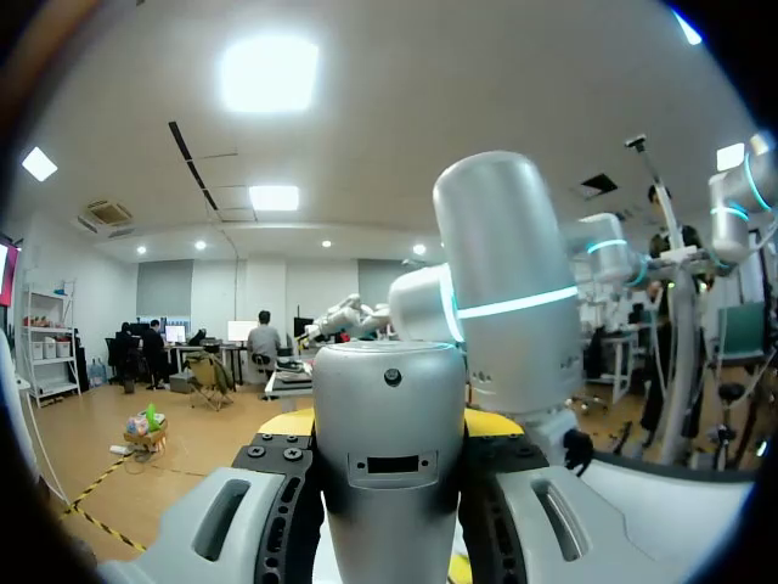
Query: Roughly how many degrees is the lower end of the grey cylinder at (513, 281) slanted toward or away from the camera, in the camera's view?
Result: 4 degrees toward
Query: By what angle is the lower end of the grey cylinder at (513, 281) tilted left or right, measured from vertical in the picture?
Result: 11 degrees right
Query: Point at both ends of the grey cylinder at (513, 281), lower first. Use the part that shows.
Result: (528, 412) and (478, 154)
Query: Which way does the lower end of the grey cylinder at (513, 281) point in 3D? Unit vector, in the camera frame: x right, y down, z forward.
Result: (0.17, 0.98, -0.10)
